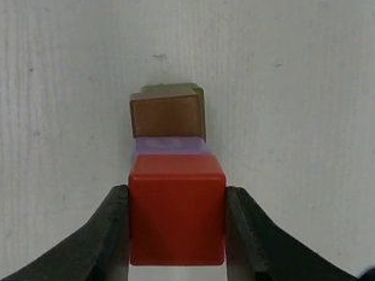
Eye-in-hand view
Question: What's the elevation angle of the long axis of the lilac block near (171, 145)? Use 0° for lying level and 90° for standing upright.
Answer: 5°

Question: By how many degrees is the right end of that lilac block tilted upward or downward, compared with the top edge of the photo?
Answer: 0°

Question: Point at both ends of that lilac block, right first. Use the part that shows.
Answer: (210, 145) and (133, 145)

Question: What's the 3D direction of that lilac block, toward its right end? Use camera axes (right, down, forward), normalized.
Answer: x=1.00, y=0.00, z=0.01

